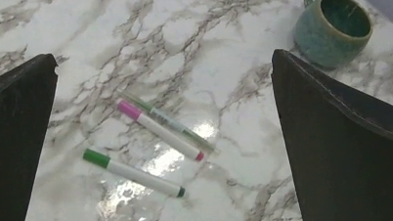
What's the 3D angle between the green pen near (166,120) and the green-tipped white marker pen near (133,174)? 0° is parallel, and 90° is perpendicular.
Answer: 10 degrees
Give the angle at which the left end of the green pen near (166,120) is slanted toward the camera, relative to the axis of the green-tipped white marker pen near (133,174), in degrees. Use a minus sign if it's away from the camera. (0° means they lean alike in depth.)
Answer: -4
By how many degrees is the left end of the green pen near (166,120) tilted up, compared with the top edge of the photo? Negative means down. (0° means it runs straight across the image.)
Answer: 32
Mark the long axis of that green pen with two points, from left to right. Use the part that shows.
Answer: (119,91) and (214,149)
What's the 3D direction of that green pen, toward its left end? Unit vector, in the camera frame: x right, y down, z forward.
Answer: [-0.86, -0.50, -0.03]
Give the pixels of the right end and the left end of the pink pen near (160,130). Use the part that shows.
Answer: (202,159) and (118,103)
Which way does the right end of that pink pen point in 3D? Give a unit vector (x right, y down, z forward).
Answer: [0.84, 0.54, 0.02]
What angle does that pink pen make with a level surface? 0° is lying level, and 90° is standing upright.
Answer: 1 degree
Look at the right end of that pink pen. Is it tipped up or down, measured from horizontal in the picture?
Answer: Down
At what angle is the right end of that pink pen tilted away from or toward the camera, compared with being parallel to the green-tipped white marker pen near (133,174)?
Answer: 4 degrees toward the camera
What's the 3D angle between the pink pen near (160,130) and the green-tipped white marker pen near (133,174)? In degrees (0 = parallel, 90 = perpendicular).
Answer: 12 degrees
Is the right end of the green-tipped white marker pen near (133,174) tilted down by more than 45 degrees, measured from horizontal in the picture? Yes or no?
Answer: No
